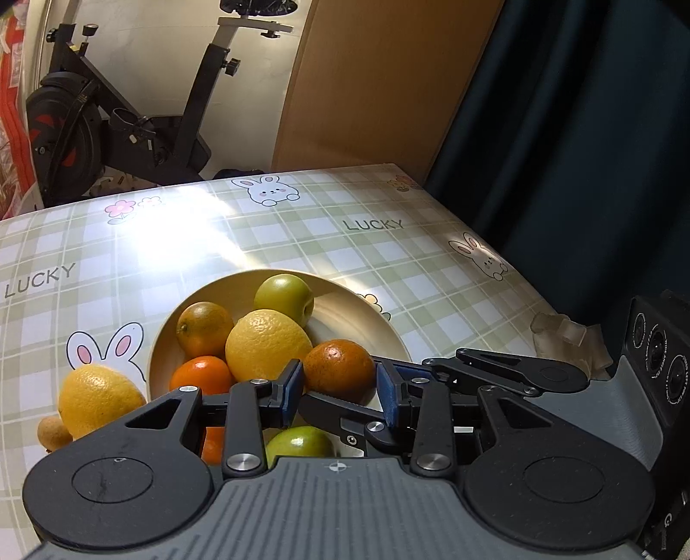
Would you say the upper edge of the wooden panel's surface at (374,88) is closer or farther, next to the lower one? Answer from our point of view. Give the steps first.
Normal (right, down, forward): (0.05, 0.72, -0.70)
Result: closer
